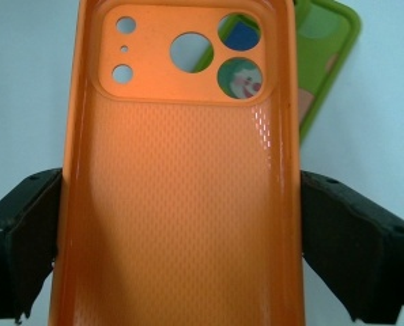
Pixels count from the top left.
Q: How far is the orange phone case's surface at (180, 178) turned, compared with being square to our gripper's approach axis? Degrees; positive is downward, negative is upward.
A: -31
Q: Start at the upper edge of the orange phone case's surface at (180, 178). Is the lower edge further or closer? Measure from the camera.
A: closer
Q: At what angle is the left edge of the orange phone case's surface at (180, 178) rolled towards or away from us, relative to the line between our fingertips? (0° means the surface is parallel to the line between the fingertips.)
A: away by 1 degree
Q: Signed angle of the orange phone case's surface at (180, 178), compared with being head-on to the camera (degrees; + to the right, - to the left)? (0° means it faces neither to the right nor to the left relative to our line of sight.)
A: 6
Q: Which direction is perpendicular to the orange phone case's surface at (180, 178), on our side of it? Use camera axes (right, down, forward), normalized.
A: x=0.17, y=-0.22, z=-0.96
